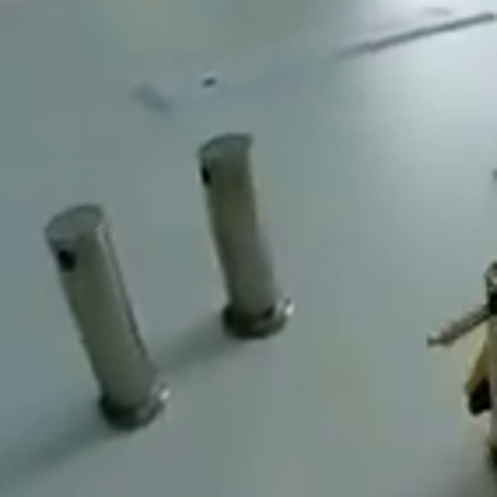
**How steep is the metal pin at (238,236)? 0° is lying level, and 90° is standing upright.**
88 deg

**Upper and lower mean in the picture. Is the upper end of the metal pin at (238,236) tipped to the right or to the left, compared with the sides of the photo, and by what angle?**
13 deg left

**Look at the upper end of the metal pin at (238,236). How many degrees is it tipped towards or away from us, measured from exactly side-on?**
29 deg towards

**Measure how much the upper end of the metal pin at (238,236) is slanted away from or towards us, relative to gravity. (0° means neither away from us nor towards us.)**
1 deg away

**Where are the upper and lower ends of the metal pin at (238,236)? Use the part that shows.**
(219,136) and (264,336)

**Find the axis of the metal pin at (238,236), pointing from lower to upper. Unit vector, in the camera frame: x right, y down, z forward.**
(-0.21, -0.85, -0.49)

